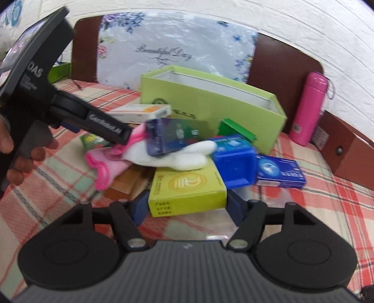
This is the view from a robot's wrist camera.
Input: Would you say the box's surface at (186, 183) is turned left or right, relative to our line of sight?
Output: Left
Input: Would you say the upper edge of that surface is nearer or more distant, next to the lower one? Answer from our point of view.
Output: More distant
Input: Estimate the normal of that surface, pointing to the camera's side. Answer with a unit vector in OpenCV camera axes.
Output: (-0.10, -0.93, -0.36)
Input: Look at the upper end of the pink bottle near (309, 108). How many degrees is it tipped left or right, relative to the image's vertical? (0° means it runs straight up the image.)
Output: Right by 17 degrees
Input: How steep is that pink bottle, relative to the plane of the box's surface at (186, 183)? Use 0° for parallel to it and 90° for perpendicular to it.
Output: 74 degrees
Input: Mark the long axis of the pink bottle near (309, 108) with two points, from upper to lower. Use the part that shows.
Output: (318, 73) and (297, 143)
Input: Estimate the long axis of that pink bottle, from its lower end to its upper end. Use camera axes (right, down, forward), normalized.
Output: (0.15, -0.87, -0.48)
